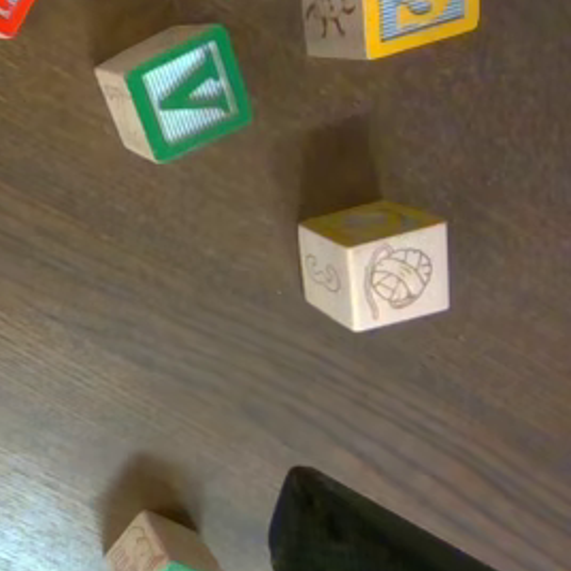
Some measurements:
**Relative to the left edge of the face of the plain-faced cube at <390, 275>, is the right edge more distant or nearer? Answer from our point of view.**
more distant

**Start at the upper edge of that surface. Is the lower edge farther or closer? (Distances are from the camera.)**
farther

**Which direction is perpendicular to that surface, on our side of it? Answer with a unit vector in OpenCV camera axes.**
[0.44, 0.32, -0.84]

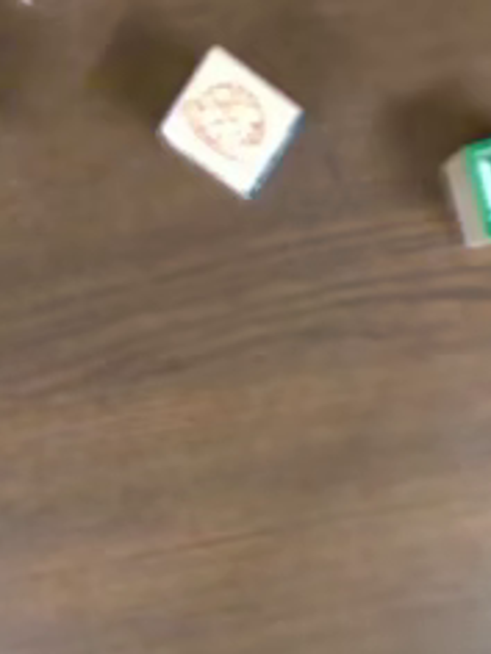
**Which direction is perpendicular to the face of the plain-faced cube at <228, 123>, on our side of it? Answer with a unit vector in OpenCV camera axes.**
[-0.05, 0.03, -1.00]

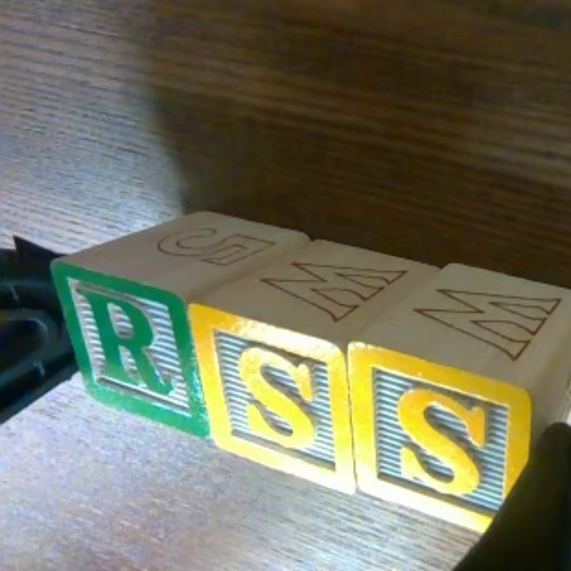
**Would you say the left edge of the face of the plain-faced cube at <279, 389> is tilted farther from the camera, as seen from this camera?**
yes

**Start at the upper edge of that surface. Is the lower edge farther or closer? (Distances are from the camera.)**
farther

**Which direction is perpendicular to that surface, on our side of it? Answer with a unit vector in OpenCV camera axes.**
[-0.65, 0.38, -0.65]

